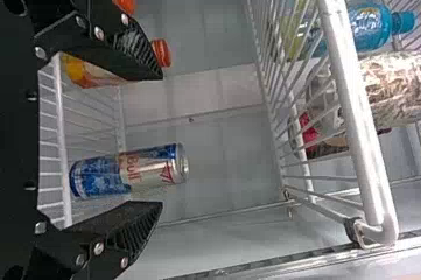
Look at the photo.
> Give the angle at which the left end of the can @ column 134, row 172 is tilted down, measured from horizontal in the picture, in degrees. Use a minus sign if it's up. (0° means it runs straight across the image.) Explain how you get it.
Ends: left column 70, row 183; right column 188, row 162
Result: 10
